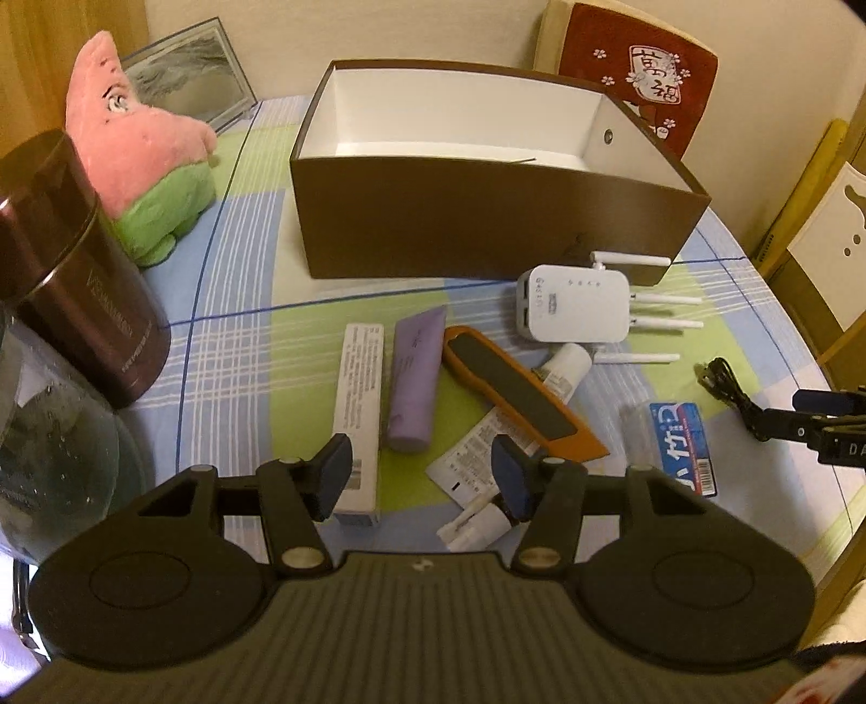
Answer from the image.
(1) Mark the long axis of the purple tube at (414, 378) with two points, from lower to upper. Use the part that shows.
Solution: (406, 452) and (422, 303)
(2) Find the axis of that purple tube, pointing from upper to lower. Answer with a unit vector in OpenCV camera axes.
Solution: (-0.05, 0.75, -0.66)
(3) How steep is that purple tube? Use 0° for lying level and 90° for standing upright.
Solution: 9°
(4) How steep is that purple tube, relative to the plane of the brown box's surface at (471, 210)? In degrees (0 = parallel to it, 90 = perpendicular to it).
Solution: 77°
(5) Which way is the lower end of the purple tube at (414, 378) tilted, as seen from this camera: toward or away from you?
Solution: Toward me
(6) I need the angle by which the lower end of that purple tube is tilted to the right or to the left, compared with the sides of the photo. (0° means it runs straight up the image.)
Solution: 6° to the left
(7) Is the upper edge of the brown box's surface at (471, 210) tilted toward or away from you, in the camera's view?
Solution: Toward me
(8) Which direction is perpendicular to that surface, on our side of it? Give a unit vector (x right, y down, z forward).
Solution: (0.07, 0.86, -0.51)
